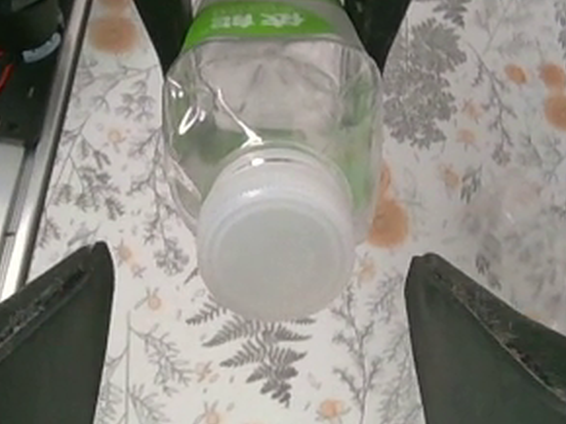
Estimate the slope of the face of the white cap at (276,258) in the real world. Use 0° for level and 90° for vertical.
57°.
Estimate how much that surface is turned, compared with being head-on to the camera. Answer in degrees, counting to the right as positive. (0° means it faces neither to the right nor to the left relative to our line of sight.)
9
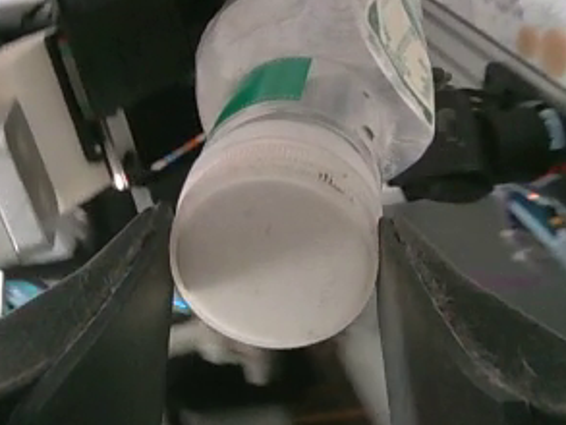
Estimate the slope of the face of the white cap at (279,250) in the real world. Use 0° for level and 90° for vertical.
70°.
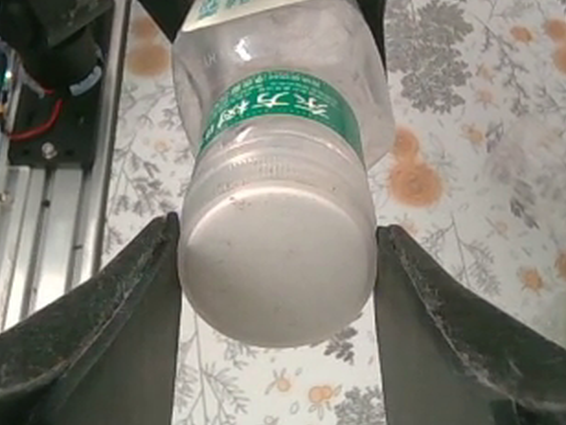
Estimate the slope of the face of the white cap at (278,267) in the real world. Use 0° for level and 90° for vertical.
58°.
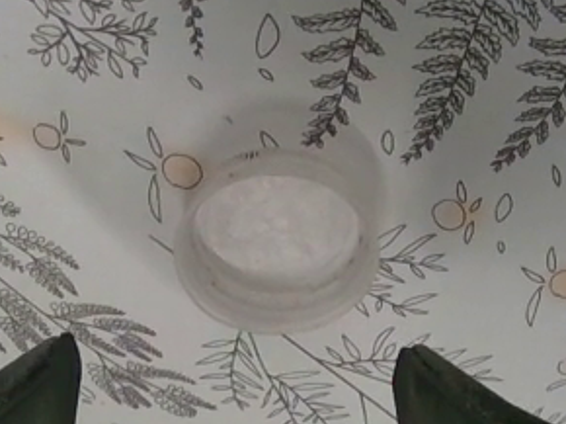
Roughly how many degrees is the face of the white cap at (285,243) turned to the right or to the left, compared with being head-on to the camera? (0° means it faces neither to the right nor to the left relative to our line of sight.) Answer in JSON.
{"direction": "left", "degrees": 1}
